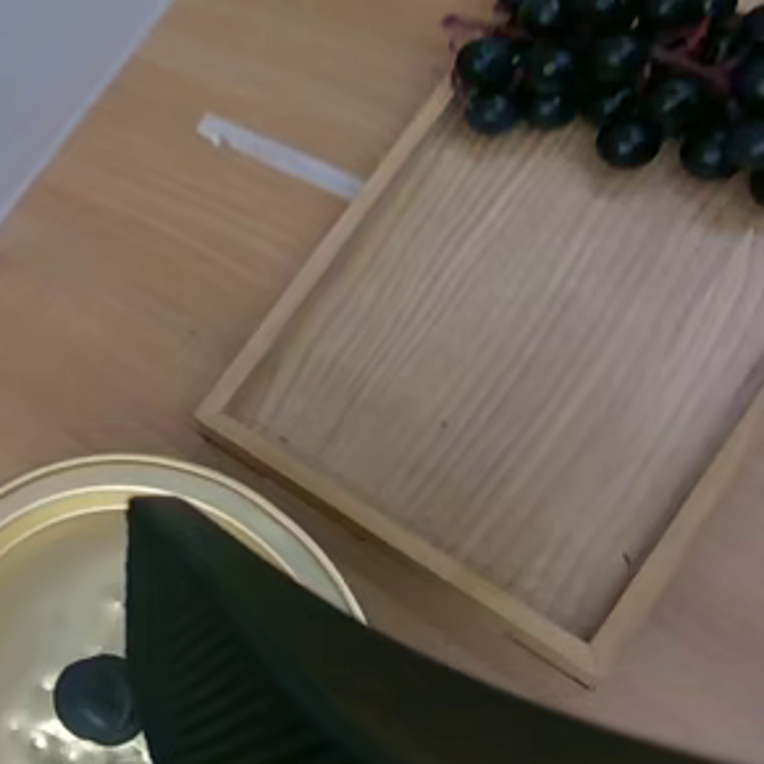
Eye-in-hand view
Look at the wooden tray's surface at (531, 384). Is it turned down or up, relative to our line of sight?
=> up
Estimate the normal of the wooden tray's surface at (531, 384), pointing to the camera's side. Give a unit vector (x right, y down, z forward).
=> [-0.02, -0.34, -0.94]
